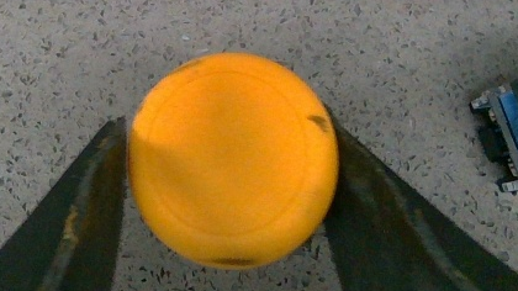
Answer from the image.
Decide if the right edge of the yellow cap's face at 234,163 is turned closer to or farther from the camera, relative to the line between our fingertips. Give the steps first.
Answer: Normal (right, down, forward): (0.03, -0.17, -0.99)
Line between the fingertips: (0.98, 0.00, 0.20)
Result: closer
